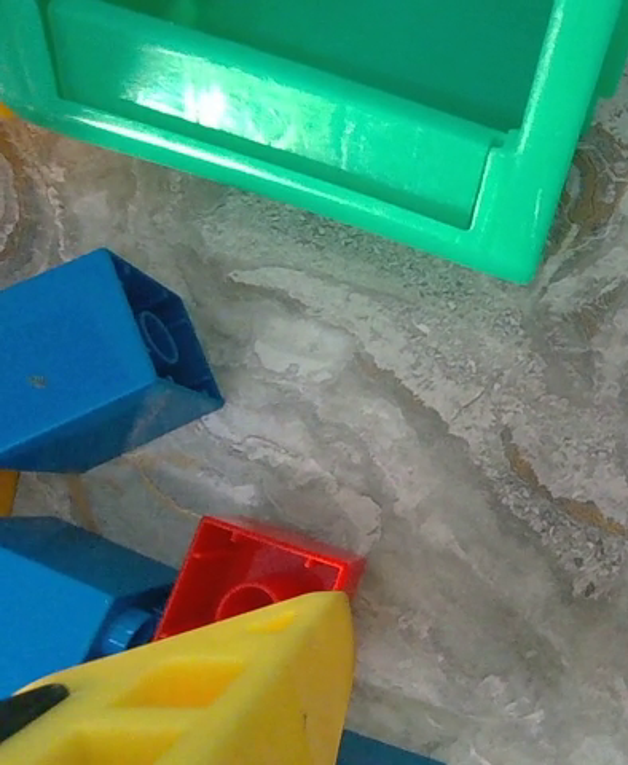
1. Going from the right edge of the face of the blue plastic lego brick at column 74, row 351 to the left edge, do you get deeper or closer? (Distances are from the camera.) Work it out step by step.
Normal (right, down, forward): x=-0.27, y=-0.19, z=-0.94
Result: deeper
